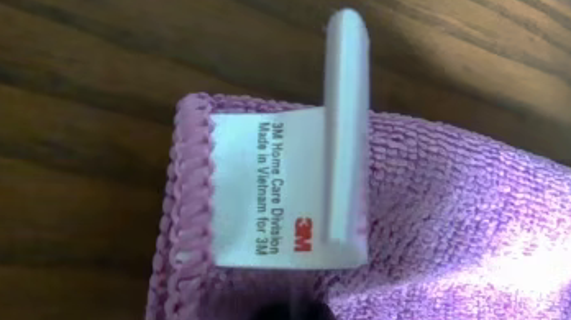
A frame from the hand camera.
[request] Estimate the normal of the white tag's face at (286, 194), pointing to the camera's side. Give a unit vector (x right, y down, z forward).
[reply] (0.07, -0.03, -1.00)
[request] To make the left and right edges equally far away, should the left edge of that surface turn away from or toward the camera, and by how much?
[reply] Turn it away from the camera by 4 deg
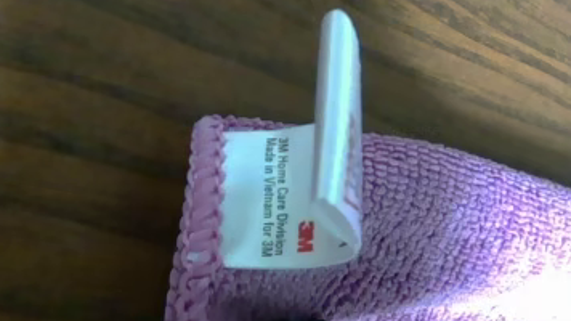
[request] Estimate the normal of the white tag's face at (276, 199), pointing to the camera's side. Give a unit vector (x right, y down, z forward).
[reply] (0.03, -0.17, -0.98)
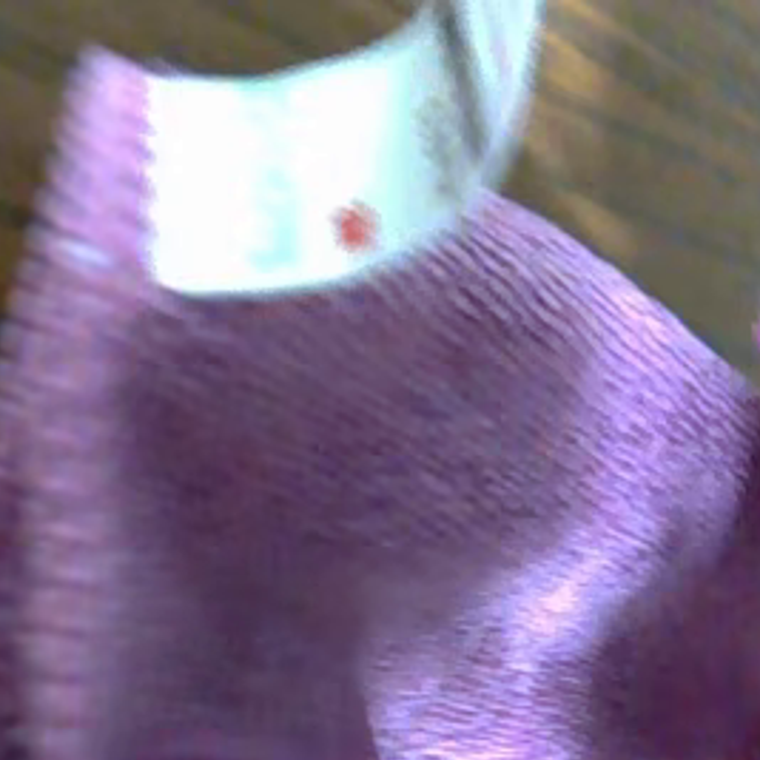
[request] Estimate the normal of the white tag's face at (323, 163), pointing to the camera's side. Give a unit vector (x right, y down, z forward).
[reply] (0.52, 0.04, -0.85)
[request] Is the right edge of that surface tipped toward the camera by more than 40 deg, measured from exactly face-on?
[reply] No
